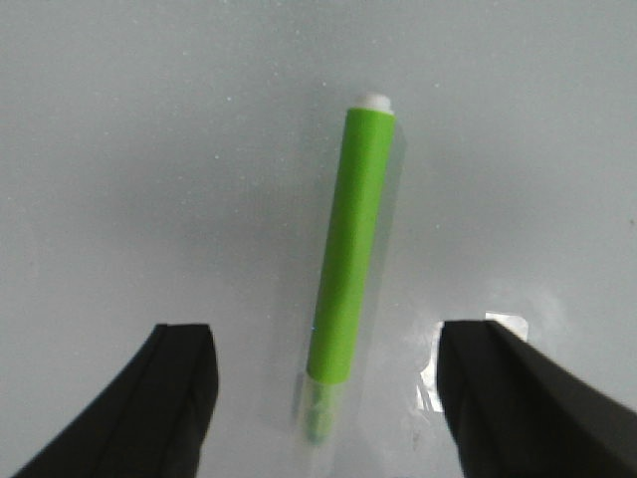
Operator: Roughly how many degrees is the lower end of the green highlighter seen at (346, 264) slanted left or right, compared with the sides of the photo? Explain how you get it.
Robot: Ends: lower (317, 443); upper (375, 94)
Result: 9° left.
